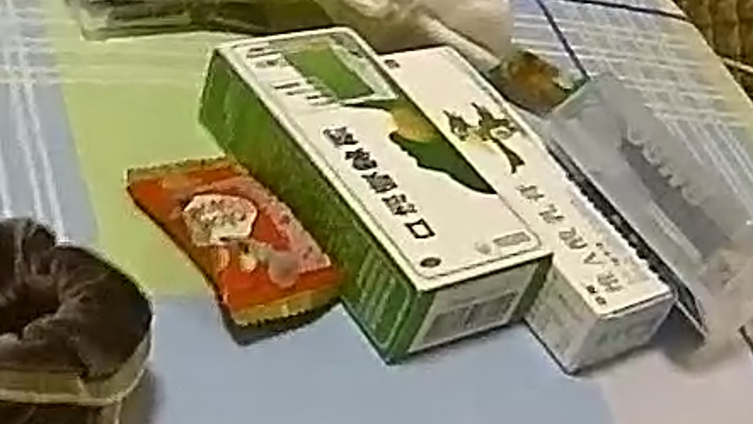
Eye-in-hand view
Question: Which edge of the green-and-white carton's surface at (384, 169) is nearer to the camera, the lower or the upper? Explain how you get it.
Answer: Normal (right, down, forward): x=0.32, y=-0.72, z=-0.61
Result: the lower edge

